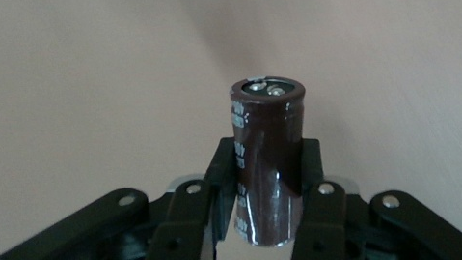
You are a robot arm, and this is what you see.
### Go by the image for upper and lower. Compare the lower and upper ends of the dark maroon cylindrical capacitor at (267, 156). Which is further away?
the lower end

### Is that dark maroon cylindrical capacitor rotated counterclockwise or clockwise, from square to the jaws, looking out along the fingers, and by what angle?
counterclockwise by 1 degree

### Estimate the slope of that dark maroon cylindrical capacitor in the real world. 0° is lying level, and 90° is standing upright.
2 degrees

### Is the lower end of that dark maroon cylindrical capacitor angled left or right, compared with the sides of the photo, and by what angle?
right by 3 degrees

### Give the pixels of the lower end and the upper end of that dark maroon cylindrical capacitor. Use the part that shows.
(272, 246) and (262, 76)

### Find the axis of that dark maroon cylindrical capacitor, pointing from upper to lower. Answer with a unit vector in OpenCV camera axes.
(0.09, 0.91, 0.40)

